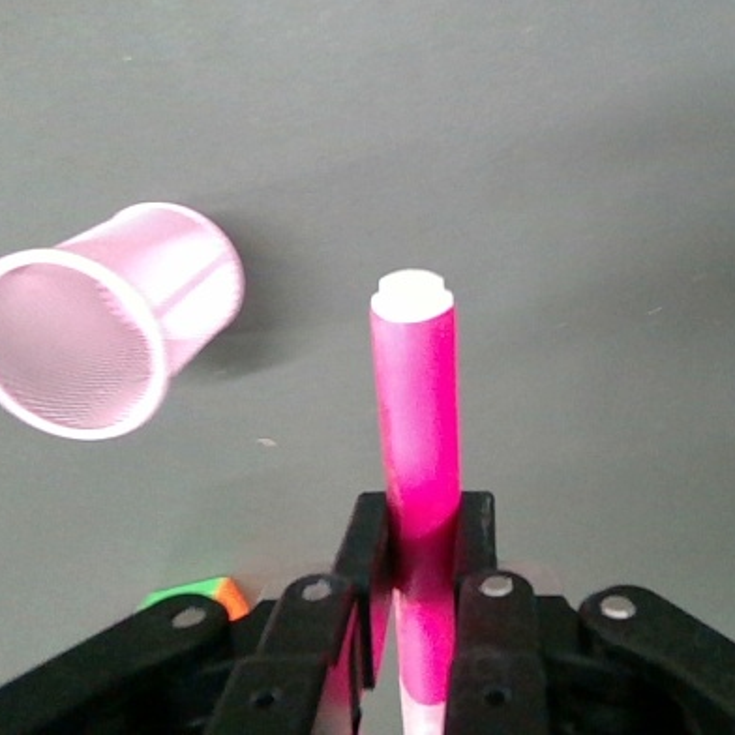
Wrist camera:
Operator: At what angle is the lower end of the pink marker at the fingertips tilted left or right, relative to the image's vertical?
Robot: right by 2 deg
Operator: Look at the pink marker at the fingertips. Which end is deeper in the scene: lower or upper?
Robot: the lower end
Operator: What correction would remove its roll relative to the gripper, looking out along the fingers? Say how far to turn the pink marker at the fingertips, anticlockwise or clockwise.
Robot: 0 deg
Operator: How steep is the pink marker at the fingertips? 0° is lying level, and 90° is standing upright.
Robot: 2 deg
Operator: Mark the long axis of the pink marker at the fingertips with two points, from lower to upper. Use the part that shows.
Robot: (434, 734) and (414, 268)
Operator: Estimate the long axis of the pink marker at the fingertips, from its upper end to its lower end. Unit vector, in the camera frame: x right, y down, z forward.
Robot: [0.07, 0.91, 0.42]
